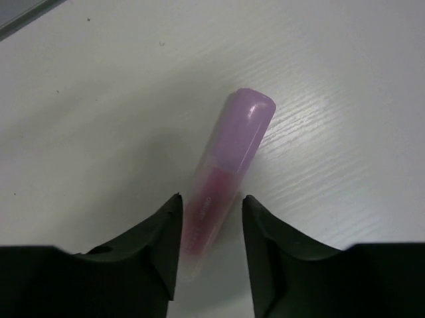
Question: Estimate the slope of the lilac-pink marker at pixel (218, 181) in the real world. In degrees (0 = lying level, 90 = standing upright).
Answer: 1 deg

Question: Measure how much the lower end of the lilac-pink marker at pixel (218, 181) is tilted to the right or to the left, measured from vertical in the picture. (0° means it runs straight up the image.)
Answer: 22 deg left

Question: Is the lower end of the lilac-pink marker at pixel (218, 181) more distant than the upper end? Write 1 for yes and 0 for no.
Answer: 1

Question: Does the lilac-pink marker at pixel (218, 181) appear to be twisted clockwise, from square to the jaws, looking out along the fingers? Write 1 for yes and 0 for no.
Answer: 1

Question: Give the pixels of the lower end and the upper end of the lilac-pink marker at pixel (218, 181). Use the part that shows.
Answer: (180, 276) and (254, 90)

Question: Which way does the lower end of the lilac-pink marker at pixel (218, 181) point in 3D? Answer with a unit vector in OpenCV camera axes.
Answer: x=-0.36, y=0.93, z=0.12

